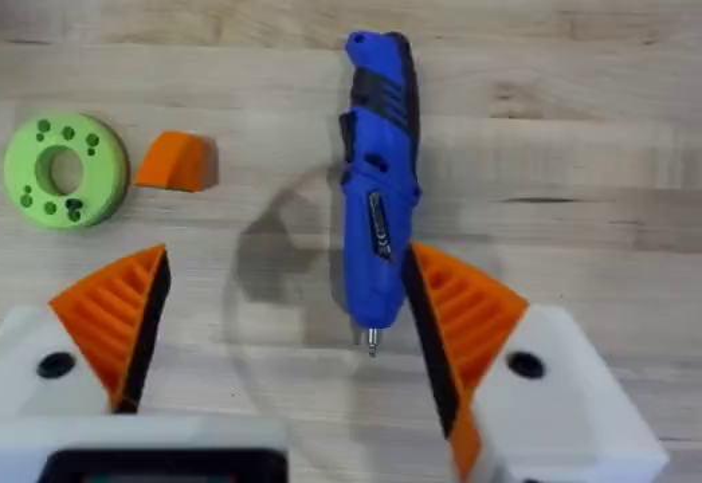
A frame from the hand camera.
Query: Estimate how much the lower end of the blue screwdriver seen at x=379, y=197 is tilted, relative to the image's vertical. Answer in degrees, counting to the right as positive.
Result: -2
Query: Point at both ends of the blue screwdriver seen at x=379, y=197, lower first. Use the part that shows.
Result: x=372, y=356 and x=385, y=31
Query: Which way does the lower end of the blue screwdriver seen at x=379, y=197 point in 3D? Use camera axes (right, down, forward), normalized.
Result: [-0.04, 1.00, 0.02]
